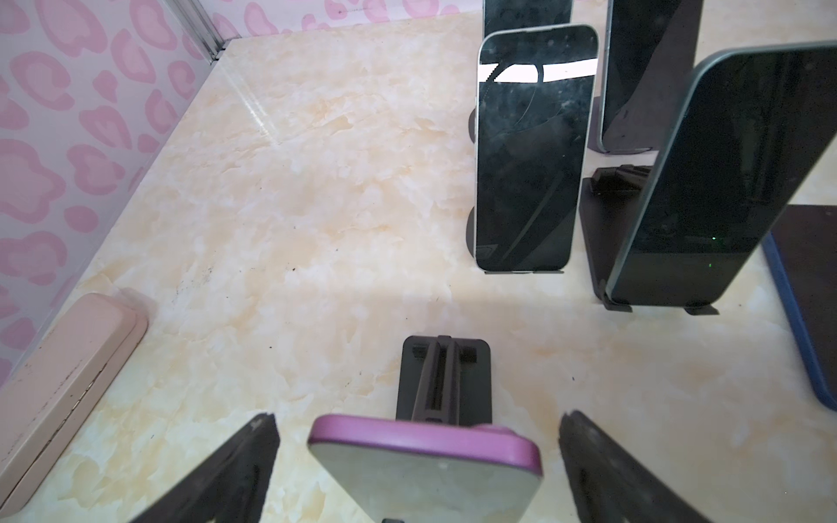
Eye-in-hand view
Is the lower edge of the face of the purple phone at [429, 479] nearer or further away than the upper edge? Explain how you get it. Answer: Normal (right, down, forward): (-0.13, 0.66, -0.74)
Result: Further away.
